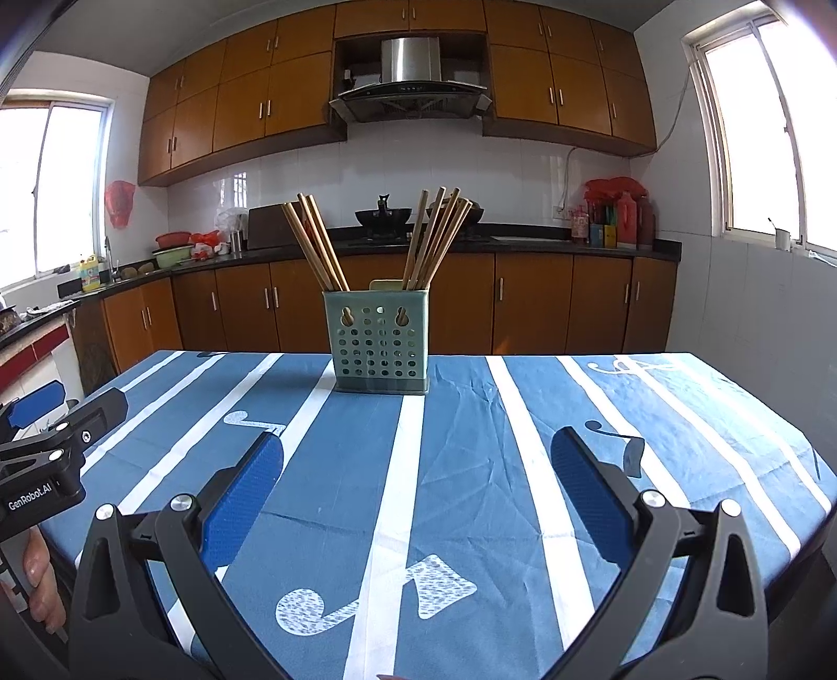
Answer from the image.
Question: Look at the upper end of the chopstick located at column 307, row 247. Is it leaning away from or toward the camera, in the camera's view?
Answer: Toward the camera

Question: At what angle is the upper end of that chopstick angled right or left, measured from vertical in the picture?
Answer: 27° left

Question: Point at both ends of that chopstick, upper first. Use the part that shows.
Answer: column 285, row 202 and column 330, row 292

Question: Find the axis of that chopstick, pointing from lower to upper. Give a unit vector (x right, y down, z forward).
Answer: (-0.24, -0.67, -0.70)

